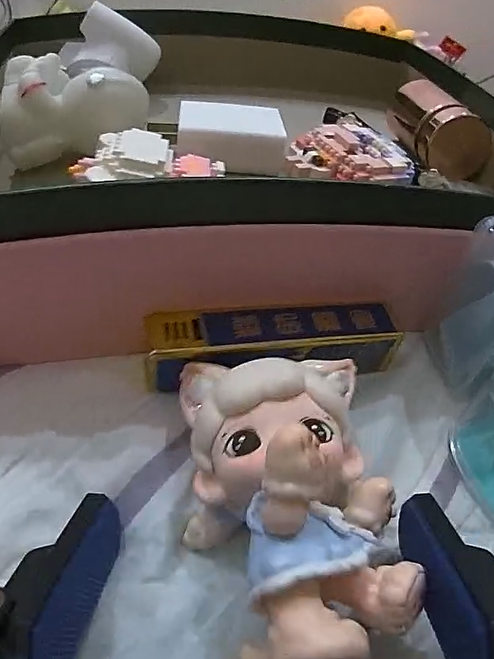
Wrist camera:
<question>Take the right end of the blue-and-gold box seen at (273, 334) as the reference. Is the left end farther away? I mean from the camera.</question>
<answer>no</answer>
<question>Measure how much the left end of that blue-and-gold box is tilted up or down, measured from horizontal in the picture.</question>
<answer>2° down</answer>
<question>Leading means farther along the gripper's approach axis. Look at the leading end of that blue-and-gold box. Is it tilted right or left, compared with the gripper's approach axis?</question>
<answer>right</answer>
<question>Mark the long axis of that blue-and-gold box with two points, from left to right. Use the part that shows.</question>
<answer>(144, 339) and (402, 331)</answer>
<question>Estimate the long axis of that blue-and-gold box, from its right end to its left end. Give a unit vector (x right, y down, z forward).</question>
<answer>(-0.96, 0.03, -0.27)</answer>
